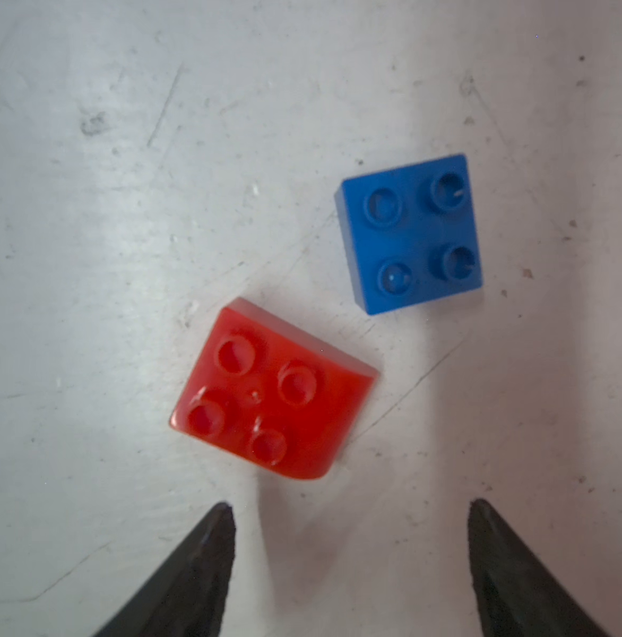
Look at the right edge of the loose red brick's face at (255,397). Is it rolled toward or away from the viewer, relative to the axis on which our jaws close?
away
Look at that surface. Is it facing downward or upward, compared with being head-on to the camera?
down
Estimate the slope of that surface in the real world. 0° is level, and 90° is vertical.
2 degrees
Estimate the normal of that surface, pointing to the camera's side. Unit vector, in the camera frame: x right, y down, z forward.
x=0.06, y=0.18, z=-0.98
